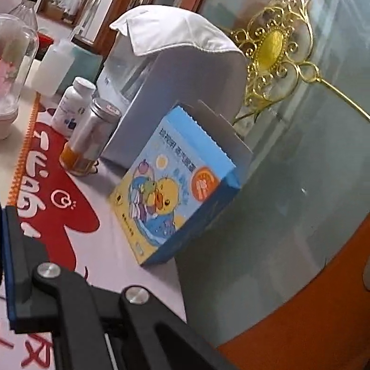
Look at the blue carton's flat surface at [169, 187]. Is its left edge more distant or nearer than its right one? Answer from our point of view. More distant.
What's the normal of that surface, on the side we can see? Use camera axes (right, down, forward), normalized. [-0.54, -0.08, -0.84]
